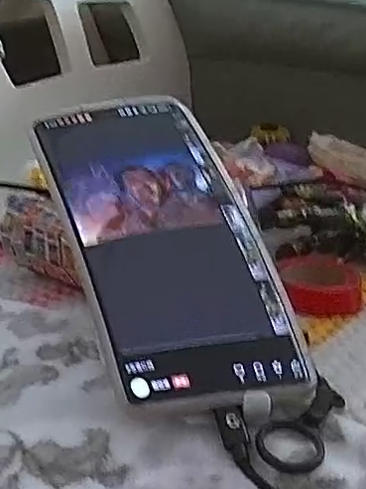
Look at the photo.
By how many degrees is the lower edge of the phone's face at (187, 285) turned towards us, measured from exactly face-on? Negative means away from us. 33
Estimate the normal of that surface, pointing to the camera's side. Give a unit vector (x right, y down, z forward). (0.06, -0.59, -0.80)
